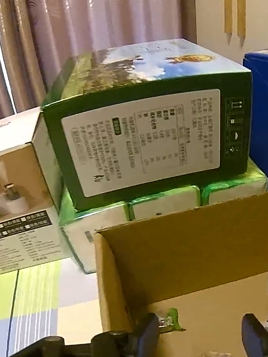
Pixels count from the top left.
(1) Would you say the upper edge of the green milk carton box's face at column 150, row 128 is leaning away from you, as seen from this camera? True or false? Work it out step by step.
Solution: Normal (right, down, forward): x=0.13, y=0.52, z=-0.85
Result: false
